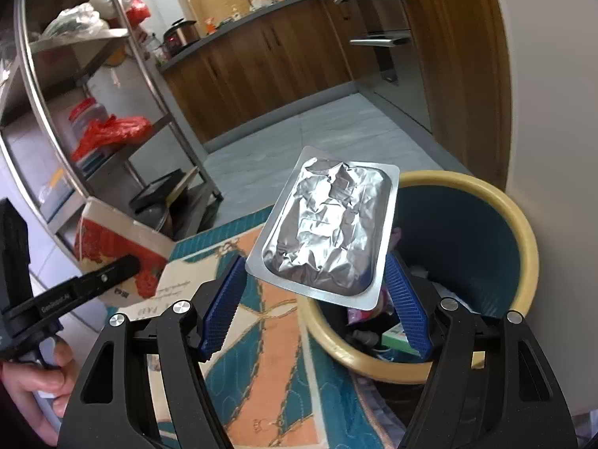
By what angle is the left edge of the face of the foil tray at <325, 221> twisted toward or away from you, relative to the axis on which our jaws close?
away by 5 degrees
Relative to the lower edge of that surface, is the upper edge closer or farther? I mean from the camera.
farther
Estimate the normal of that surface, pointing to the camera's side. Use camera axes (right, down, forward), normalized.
(-0.15, -0.49, -0.86)
